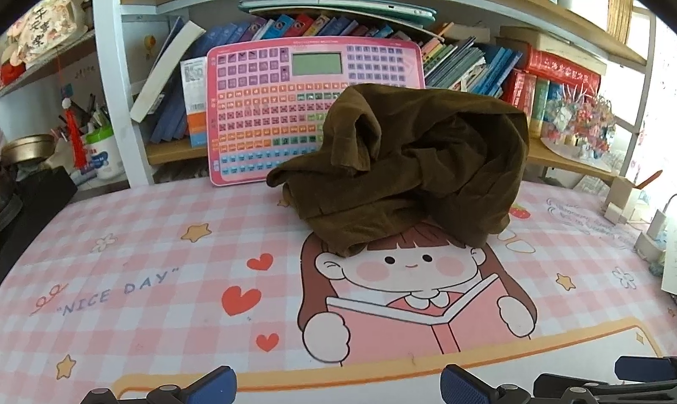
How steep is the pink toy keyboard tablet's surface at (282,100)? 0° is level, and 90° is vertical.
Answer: 63 deg
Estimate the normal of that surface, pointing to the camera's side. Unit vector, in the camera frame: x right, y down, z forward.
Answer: x=0.14, y=0.04, z=-0.99
